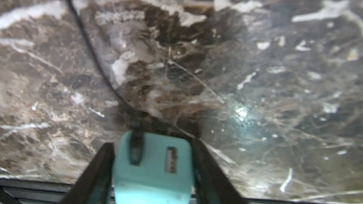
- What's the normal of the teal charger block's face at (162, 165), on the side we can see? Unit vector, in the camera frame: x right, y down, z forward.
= x=0.20, y=-0.54, z=-0.82
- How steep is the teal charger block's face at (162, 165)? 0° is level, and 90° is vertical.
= 81°.
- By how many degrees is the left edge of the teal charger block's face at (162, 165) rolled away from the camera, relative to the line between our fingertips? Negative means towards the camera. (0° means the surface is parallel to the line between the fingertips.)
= -4
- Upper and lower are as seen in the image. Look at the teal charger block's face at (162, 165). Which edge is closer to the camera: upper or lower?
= The lower edge.
